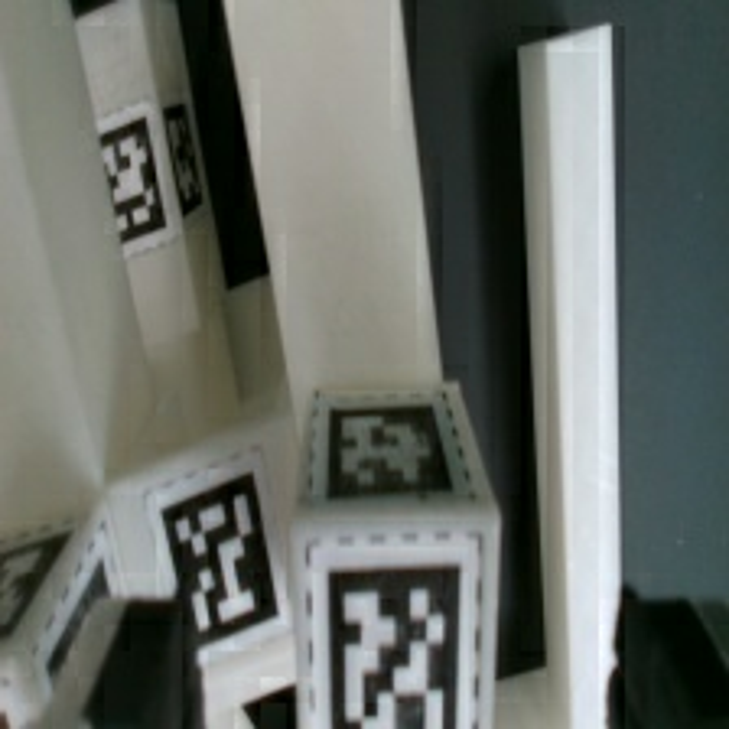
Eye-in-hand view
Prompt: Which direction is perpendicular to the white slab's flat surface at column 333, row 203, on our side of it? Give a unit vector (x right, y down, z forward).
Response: (0.02, 0.30, -0.95)

